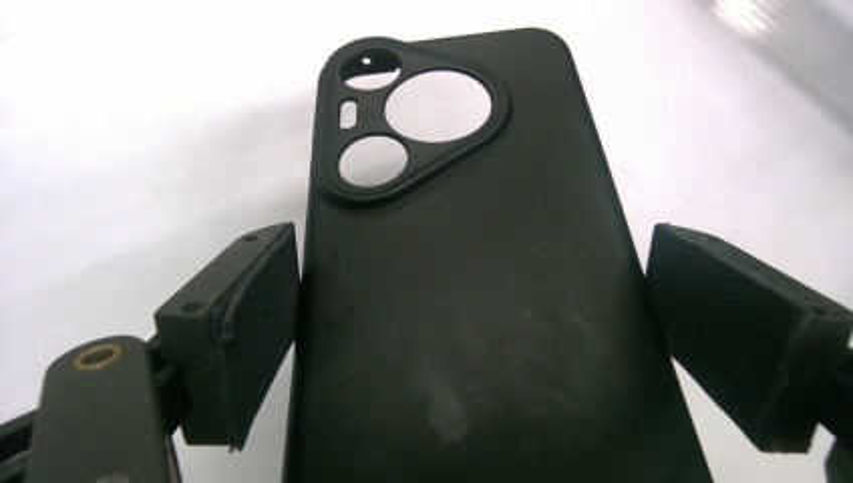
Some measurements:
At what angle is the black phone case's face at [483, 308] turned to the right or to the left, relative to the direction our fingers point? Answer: to the left by 6°
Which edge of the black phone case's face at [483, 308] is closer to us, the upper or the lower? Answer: the lower edge
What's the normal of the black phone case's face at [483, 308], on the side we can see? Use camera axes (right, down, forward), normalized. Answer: [-0.08, -0.45, -0.89]
